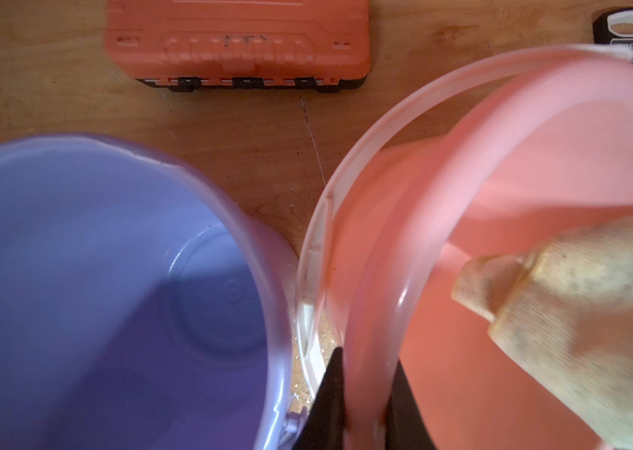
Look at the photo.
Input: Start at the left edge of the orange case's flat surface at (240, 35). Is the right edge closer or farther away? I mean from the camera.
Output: closer
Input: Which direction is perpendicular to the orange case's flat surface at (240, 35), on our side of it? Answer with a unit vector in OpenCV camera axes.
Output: x=-0.11, y=-0.05, z=-0.99
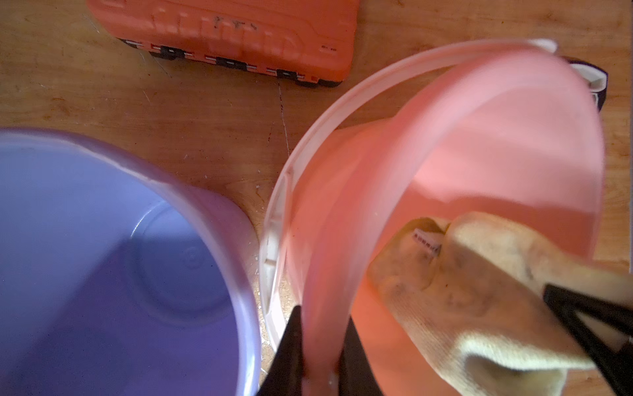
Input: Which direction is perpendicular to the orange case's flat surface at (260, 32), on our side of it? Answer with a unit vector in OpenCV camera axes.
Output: x=0.13, y=0.06, z=-0.99
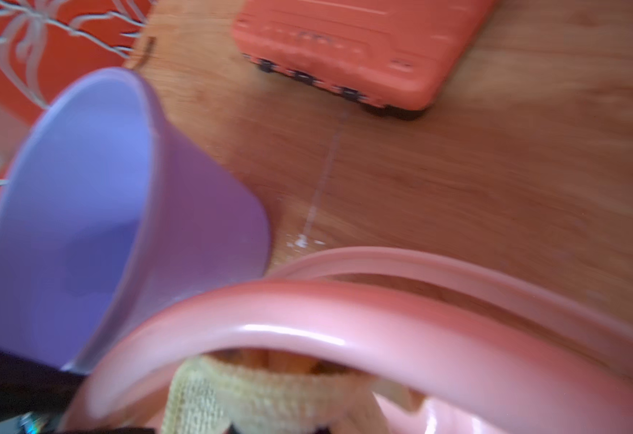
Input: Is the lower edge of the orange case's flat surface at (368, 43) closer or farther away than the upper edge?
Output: closer
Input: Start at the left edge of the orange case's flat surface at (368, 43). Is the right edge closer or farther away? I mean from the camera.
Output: closer
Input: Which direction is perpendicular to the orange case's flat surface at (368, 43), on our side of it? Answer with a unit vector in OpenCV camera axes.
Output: x=-0.31, y=-0.19, z=-0.93
